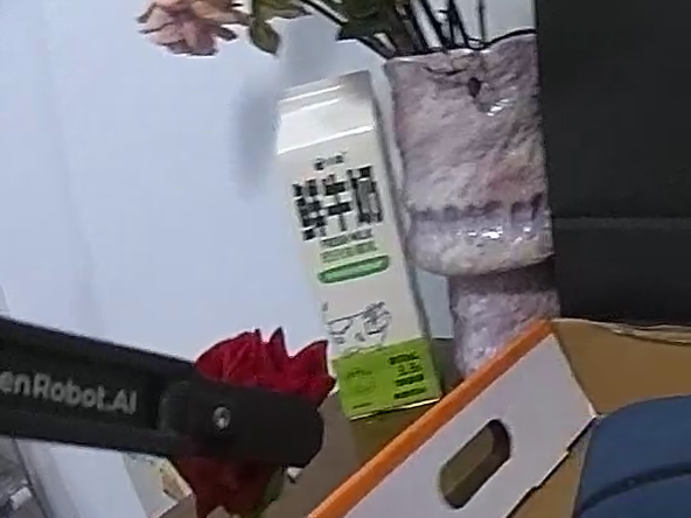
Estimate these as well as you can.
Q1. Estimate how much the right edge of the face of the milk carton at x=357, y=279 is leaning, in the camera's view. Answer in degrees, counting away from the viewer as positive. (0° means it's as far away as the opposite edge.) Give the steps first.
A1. Normal (right, down, forward): x=-0.14, y=0.25, z=-0.96
Result: -7

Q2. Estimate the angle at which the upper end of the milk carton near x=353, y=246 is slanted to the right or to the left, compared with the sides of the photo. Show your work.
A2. Ends: upper x=320, y=80; lower x=395, y=411
Result: 13 degrees left.

